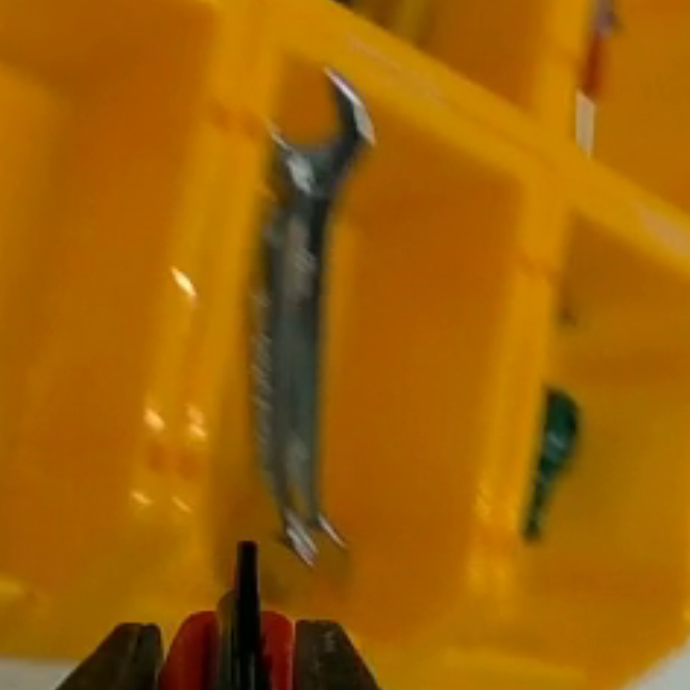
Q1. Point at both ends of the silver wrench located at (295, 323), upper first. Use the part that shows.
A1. (314, 70) and (277, 560)

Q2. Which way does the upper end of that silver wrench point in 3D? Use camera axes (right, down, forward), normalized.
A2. x=0.09, y=-0.90, z=-0.42

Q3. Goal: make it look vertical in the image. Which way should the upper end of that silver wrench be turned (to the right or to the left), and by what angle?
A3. Turn it 4° left.

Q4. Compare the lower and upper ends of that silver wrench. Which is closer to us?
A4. Upper.

